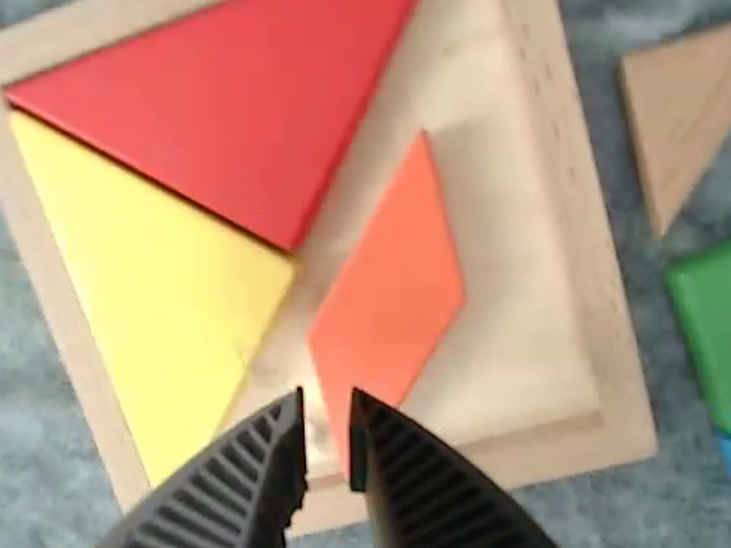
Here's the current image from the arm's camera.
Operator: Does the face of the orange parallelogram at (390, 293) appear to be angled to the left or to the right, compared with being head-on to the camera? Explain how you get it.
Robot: Normal (right, down, forward): [-0.17, 0.13, -0.98]
Result: left
